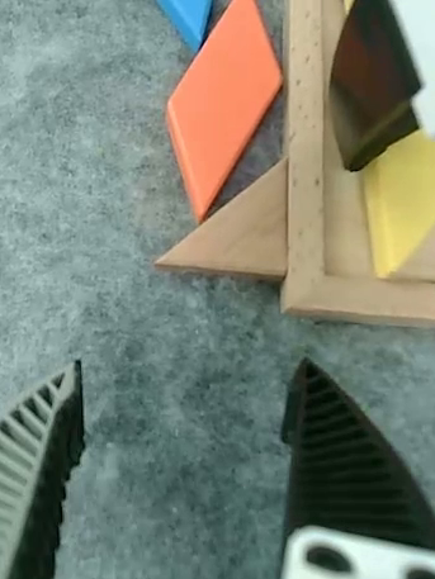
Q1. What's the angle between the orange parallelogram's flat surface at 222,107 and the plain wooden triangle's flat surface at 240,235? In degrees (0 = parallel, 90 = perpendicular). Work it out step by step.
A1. Normal (right, down, forward): x=0.12, y=-0.18, z=-0.98
Other normal: x=0.15, y=-0.21, z=-0.97
Result: 3°

